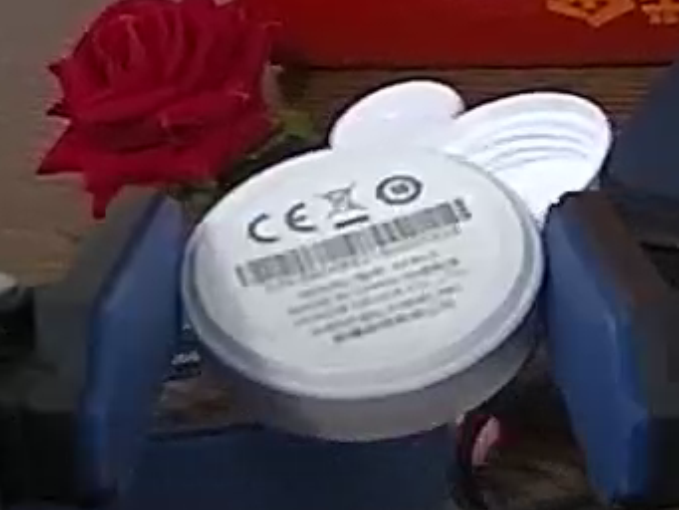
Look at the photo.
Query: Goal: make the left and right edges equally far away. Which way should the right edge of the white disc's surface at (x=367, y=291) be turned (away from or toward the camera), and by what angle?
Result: turn it 8 degrees away from the camera
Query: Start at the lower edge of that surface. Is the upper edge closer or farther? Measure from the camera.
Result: farther
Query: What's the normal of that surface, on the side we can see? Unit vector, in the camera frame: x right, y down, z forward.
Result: (-0.12, -0.65, -0.75)
